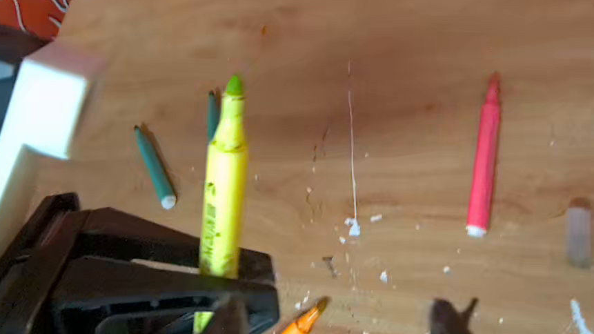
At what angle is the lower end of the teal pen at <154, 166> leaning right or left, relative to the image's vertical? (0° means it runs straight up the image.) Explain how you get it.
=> Ends: lower <172, 207>; upper <137, 125>
Result: right by 23 deg
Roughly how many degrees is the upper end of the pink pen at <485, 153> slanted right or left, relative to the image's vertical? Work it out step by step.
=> Ends: upper <496, 73>; lower <475, 236>
Result: right by 7 deg
